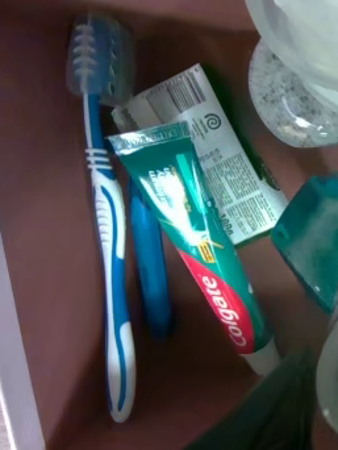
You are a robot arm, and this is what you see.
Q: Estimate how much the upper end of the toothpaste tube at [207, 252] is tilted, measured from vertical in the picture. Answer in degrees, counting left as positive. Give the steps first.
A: Ends: upper [140, 126]; lower [271, 370]
Result: 28
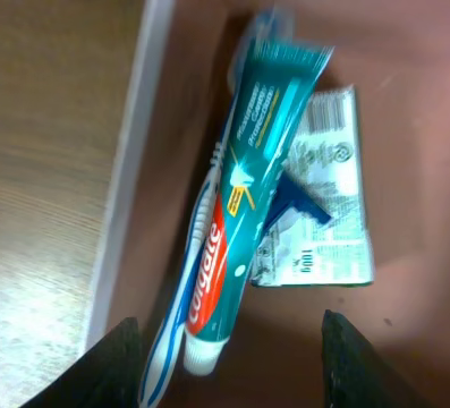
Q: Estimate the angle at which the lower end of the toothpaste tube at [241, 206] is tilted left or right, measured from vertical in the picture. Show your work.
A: Ends: lower [193, 374]; upper [289, 37]
Result: left by 16 deg
